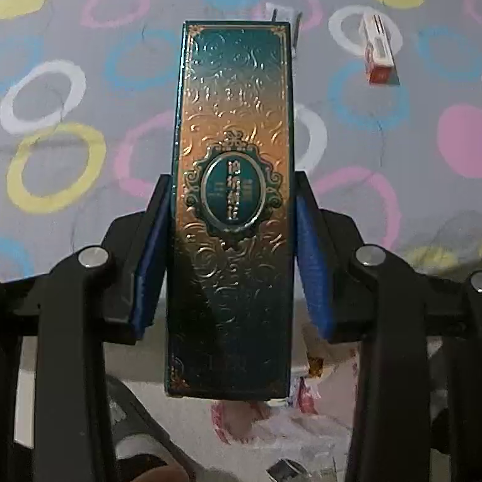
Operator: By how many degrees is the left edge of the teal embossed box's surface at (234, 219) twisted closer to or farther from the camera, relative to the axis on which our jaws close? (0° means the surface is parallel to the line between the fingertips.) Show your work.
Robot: Normal (right, down, forward): [0.00, 0.01, -1.00]
Line between the fingertips: [1.00, 0.00, 0.04]
Result: Farther from the camera by 2 deg.
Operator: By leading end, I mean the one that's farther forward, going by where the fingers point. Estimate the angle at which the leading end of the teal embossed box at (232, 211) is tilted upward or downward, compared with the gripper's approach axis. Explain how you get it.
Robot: Ends: upper (238, 21); lower (225, 399)
Axis, lower to upper (right, down, forward): [0.03, -1.00, -0.01]
Fingers: [-0.03, -0.62, 0.78]
Result: Upward by 52 deg.
